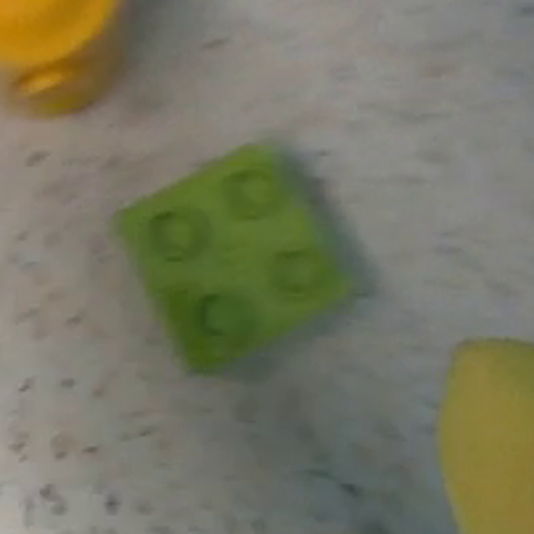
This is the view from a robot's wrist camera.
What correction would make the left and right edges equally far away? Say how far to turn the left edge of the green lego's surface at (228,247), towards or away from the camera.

turn it away from the camera by 7 deg

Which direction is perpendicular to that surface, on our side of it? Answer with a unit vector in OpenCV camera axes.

(0.16, -0.05, -0.99)

